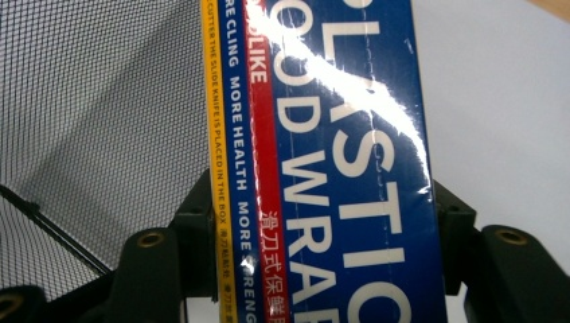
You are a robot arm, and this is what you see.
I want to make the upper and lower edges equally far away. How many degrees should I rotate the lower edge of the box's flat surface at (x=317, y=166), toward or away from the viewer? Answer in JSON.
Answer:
{"turn": "away", "degrees": 1}
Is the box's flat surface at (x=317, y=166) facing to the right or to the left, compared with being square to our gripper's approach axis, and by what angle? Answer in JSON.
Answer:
{"direction": "right", "degrees": 1}
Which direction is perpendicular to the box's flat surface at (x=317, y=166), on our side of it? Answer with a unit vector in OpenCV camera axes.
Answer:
x=0.03, y=-0.04, z=-1.00
